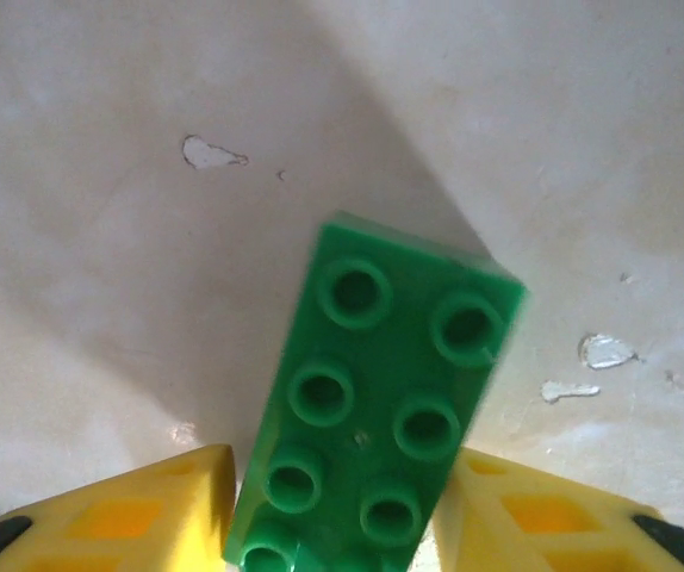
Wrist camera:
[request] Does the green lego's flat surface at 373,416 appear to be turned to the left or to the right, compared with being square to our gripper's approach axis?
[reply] left
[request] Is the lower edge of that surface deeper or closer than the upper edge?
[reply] deeper
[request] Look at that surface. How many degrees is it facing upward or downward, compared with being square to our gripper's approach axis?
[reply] 11° up
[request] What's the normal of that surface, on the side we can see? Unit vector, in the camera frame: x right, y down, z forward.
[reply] [-0.12, 0.24, -0.96]
